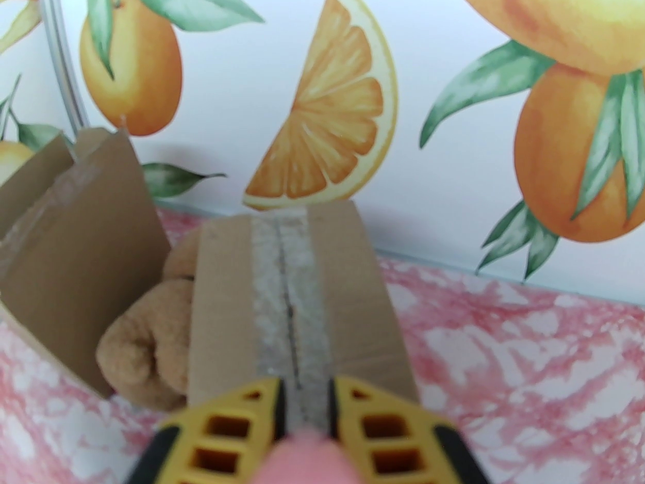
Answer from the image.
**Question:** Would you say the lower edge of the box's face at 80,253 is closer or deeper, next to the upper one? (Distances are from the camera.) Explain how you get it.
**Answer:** Normal (right, down, forward): [0.96, 0.14, -0.23]
Result: deeper

